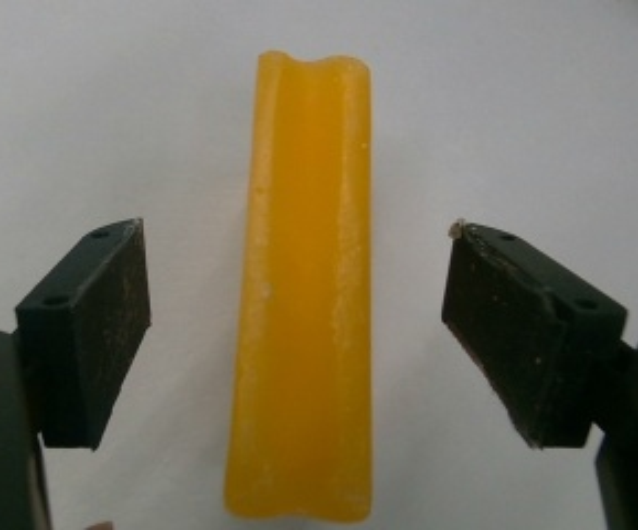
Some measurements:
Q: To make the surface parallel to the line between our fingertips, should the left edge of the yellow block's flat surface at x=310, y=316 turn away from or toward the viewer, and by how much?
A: Turn it away from the viewer by 4°
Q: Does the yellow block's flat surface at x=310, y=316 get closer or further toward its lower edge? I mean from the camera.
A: Closer
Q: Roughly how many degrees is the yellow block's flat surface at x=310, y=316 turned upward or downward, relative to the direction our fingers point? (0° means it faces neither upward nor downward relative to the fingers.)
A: Upward by 34°
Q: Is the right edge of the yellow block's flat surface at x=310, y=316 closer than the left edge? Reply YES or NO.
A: NO
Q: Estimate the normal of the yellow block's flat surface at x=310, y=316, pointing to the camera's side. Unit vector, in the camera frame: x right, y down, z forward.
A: x=0.17, y=-0.28, z=-0.95
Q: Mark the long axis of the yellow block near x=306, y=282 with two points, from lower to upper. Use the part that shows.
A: x=299, y=519 and x=311, y=53
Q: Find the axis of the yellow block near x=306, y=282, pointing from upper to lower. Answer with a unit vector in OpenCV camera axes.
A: x=-0.02, y=0.96, z=-0.28
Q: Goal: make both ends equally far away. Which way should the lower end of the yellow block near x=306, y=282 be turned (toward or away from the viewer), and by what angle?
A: Turn it away from the viewer by 18°
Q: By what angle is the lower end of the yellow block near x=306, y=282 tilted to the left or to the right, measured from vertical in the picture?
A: To the left by 2°
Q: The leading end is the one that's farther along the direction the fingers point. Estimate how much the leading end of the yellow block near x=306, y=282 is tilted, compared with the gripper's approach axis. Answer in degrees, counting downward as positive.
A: -56
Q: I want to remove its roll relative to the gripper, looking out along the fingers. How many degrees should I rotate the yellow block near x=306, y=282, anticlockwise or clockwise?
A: Turn it anticlockwise by 3°
